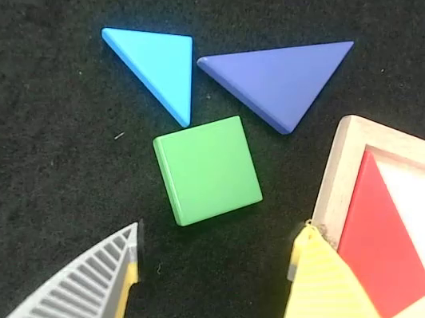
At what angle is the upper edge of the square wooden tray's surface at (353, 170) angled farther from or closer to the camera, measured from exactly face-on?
farther from the camera by 2°

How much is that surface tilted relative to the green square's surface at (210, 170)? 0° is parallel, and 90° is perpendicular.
1°

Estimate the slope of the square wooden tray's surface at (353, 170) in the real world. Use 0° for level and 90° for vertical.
1°

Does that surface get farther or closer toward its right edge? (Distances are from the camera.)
farther

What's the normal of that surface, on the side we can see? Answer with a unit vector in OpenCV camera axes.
[0.31, -0.07, -0.95]

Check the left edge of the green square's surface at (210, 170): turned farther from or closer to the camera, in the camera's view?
closer to the camera

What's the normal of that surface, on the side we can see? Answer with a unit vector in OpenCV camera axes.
[0.30, -0.06, -0.95]

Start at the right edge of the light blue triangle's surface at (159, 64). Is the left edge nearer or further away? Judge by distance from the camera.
nearer

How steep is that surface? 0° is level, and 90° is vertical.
1°

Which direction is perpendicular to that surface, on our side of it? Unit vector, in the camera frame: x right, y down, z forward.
[0.28, -0.03, -0.96]

